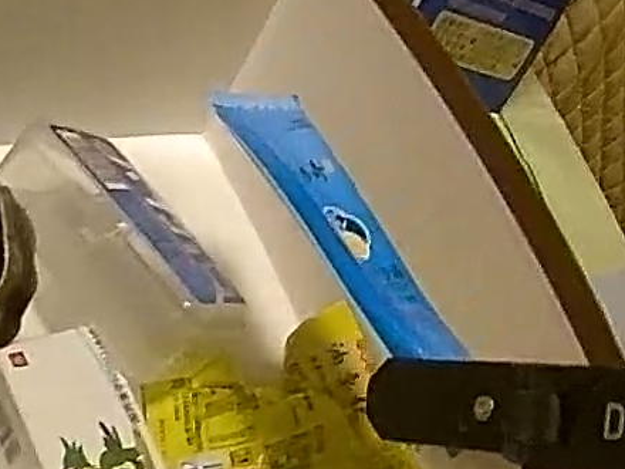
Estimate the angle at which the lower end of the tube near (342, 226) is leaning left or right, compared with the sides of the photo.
34° right

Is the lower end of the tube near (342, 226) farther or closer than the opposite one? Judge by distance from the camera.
closer

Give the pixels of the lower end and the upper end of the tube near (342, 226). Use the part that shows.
(438, 382) and (234, 77)

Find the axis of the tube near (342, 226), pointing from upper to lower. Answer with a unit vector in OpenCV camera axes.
x=0.57, y=0.76, z=-0.30

